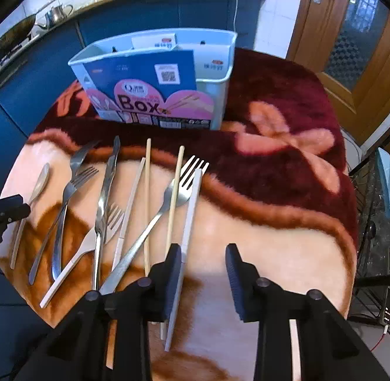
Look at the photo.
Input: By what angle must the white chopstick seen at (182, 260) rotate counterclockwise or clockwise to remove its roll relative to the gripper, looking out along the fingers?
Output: turn it 10° counterclockwise
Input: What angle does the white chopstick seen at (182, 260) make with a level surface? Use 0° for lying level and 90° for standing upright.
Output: 0°
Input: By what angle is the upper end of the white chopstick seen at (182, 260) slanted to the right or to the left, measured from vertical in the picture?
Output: 10° to the right
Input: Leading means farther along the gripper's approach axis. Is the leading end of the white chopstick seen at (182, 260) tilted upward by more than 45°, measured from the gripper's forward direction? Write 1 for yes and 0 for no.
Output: 1
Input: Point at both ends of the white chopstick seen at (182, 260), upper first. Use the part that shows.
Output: (199, 168) and (168, 351)
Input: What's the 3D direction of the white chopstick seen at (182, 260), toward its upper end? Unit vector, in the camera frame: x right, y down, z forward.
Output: [0.17, -0.90, 0.41]
